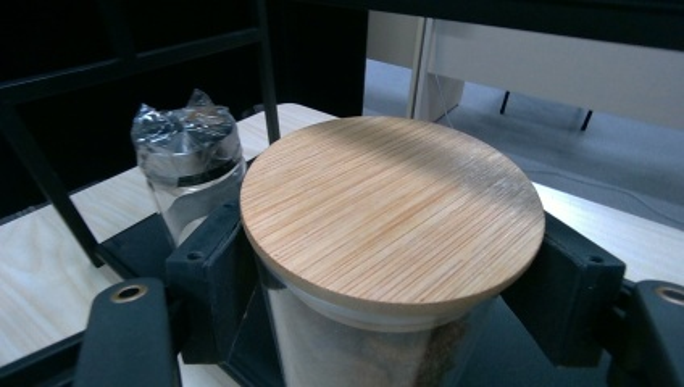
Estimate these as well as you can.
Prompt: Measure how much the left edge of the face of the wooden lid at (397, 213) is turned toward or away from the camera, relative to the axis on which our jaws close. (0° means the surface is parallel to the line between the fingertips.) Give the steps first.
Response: Normal (right, down, forward): [0.04, -0.76, -0.65]
Line between the fingertips: [1.00, 0.01, 0.01]
Result: Toward by 2°.

